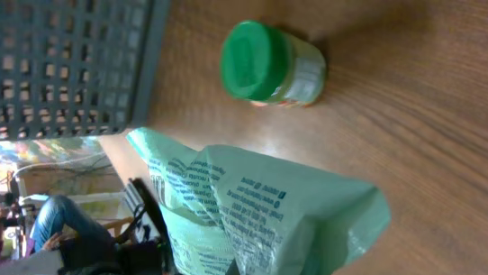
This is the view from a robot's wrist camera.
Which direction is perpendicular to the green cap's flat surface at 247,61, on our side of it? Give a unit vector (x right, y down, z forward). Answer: x=-0.76, y=-0.03, z=-0.65
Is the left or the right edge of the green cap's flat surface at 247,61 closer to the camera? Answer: right
